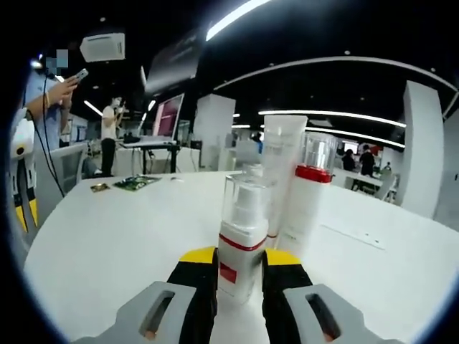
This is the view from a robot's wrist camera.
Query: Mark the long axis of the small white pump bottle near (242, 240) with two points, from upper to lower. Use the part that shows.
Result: (250, 174) and (232, 305)
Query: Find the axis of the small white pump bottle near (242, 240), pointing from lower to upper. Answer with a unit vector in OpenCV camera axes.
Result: x=0.10, y=-0.99, z=-0.09
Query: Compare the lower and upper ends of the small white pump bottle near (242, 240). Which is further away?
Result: the lower end
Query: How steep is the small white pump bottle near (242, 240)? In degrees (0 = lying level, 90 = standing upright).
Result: 84 degrees
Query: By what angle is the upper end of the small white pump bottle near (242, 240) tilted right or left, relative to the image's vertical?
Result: 8 degrees right
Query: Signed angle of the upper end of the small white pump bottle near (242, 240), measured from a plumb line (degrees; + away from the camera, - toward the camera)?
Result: 5
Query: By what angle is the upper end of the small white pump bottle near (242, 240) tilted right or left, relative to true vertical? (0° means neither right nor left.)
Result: 1 degree left
